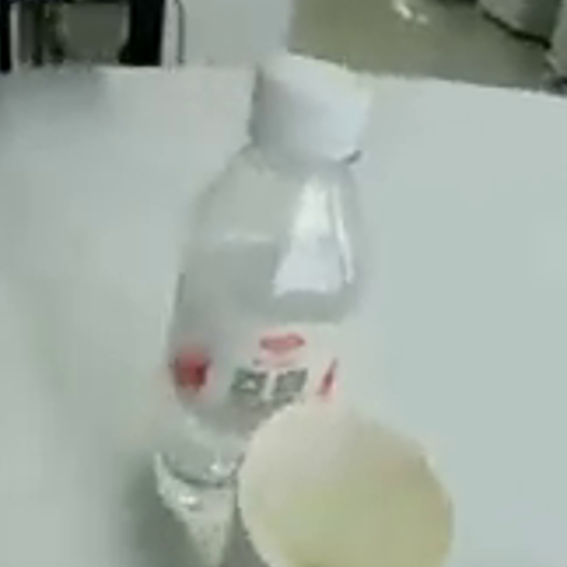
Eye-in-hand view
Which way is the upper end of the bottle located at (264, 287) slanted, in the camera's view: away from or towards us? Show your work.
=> Ends: upper (329, 64); lower (185, 507)
Axis, lower to upper (right, down, forward): x=0.30, y=-0.85, z=-0.44
Result: Towards
